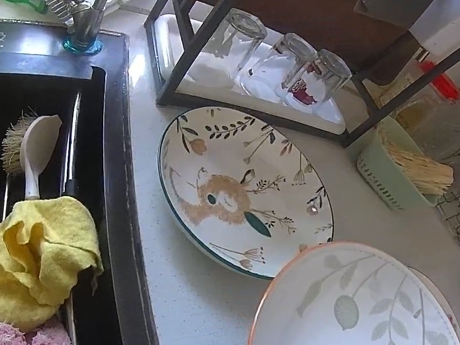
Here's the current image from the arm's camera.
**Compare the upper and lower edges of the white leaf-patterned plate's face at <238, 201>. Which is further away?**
upper

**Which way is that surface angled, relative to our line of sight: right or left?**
right

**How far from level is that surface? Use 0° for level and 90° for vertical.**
1°

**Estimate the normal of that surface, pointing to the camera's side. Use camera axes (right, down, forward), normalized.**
[0.50, -0.56, -0.65]

